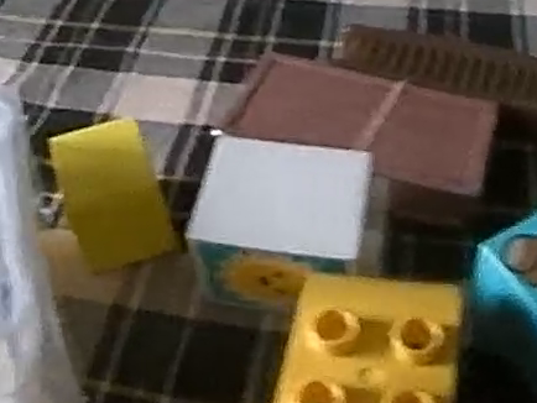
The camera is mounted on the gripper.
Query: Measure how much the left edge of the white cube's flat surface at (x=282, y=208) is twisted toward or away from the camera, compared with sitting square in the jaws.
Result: 3 degrees away from the camera
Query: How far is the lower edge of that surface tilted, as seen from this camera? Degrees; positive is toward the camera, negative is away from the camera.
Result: 32
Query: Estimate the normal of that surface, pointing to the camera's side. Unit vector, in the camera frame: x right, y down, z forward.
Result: x=-0.07, y=-0.54, z=-0.84
